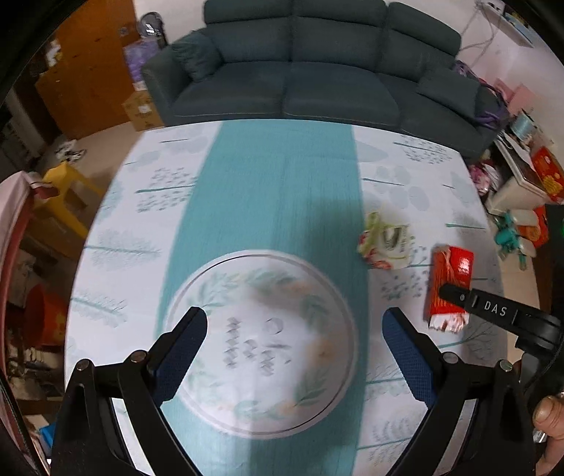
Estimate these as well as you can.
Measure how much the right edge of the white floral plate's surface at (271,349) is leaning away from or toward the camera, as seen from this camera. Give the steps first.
Normal (right, down, forward): [-0.02, -0.44, -0.90]
Result: toward by 4°

